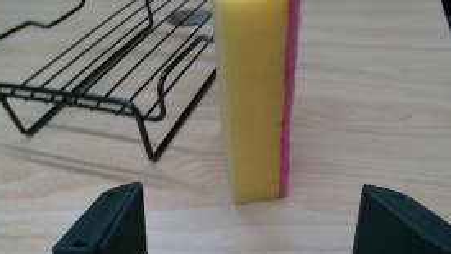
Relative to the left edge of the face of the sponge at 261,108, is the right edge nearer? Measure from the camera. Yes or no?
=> no
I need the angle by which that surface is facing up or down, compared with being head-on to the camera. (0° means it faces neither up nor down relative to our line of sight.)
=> 36 degrees down
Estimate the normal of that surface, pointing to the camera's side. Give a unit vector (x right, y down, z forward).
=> (0.10, 0.61, -0.78)
